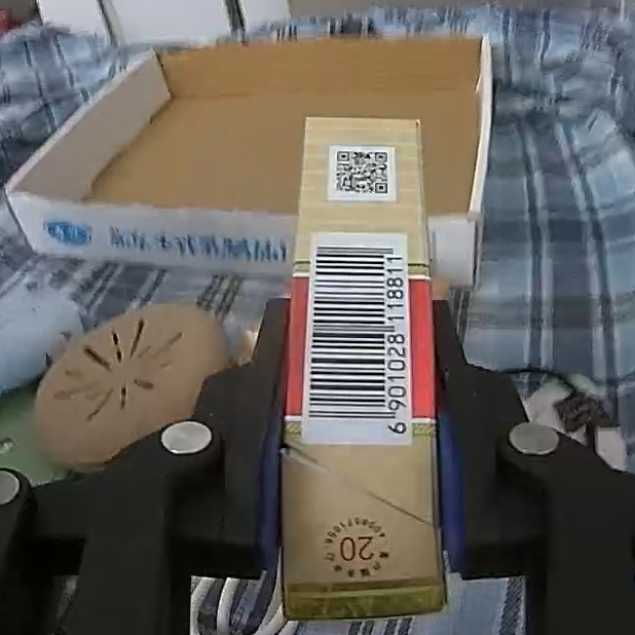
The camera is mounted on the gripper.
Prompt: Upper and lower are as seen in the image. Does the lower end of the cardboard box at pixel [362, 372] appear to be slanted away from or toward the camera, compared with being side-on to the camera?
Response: toward the camera

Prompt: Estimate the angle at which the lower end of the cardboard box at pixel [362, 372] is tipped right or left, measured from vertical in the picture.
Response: 0°

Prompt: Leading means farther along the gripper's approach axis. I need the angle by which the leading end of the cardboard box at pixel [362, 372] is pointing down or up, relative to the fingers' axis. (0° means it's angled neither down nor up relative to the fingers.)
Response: 38° up

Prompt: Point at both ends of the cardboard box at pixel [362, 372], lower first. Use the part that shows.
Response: [362, 621] and [360, 118]

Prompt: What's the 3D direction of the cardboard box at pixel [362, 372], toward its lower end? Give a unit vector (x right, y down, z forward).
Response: x=-0.03, y=0.93, z=-0.38

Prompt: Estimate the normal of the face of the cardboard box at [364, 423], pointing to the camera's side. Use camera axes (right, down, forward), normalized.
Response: x=-0.04, y=-0.37, z=-0.93

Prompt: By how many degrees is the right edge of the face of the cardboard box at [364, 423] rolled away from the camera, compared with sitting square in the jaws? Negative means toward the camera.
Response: 0

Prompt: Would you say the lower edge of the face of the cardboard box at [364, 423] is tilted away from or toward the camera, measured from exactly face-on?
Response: toward the camera

